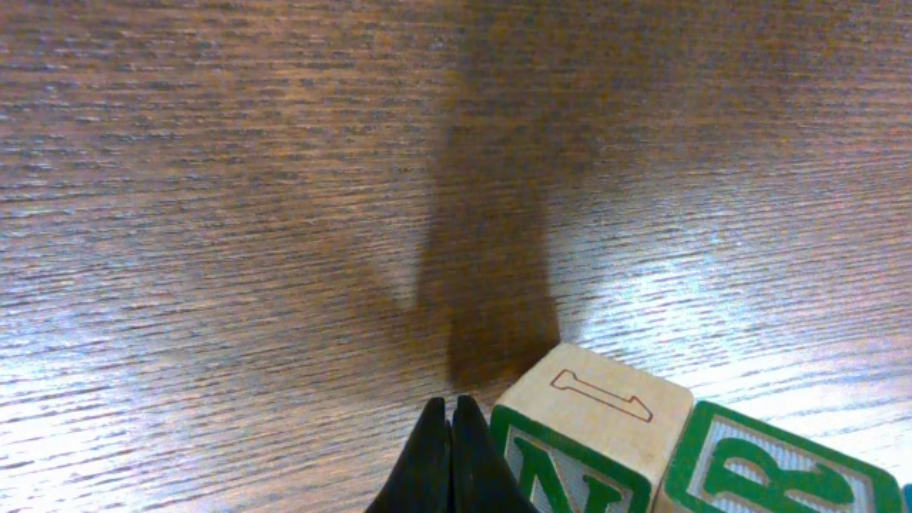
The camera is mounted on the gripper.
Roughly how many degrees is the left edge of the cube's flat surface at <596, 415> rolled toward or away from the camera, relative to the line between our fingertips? toward by 1°
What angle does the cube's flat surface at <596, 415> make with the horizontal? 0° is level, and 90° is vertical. 84°
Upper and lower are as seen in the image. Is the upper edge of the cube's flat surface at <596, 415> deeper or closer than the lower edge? deeper
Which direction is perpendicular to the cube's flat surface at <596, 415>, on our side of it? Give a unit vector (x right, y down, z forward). [0.03, -0.90, -0.44]
